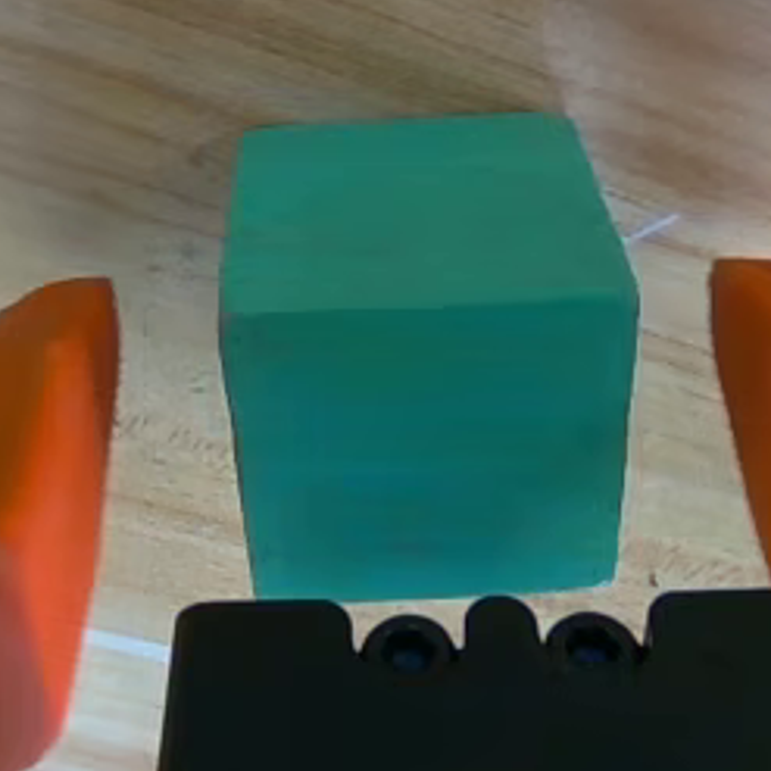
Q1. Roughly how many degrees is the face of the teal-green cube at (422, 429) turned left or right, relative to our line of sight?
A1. right by 6°

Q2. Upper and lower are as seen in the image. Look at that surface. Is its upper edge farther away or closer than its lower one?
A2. closer

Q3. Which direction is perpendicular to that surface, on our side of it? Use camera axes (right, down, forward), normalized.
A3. x=0.06, y=0.57, z=-0.82

